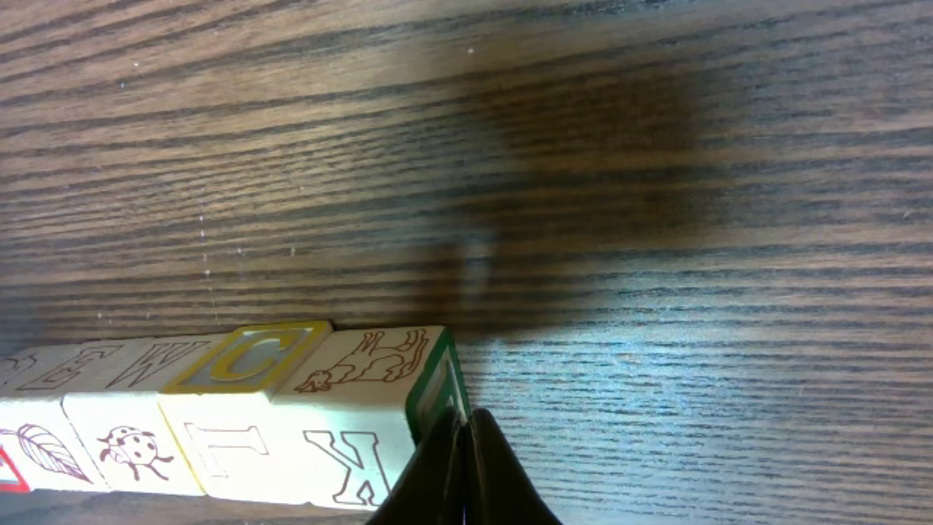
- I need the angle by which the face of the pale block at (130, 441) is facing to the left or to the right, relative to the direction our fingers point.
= 13 deg to the left.
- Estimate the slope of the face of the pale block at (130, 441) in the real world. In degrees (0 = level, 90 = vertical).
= 1 deg.
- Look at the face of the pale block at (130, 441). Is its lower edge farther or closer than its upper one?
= Farther.
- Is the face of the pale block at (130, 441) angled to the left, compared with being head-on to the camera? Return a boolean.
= True
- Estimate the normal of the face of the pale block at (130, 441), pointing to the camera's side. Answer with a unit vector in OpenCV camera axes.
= x=-0.23, y=0.37, z=-0.90
